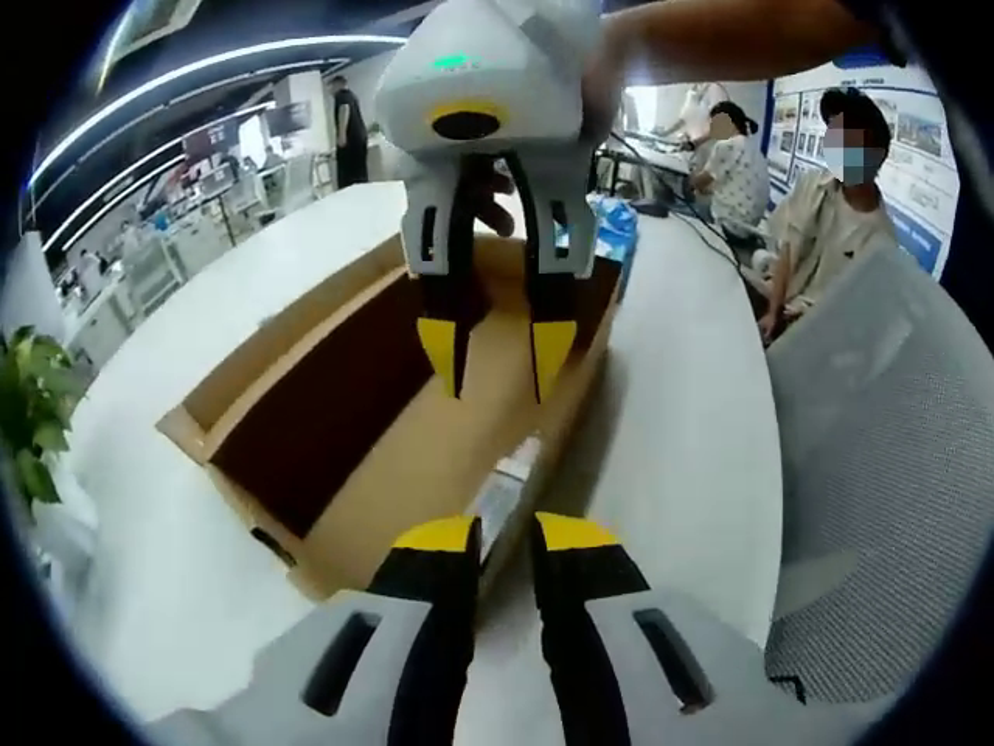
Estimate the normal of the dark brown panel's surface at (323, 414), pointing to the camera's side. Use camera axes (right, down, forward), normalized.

[0.90, 0.19, -0.40]

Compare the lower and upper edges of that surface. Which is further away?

the lower edge

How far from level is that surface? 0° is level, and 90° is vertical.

83 degrees

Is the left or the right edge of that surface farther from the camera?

the right edge

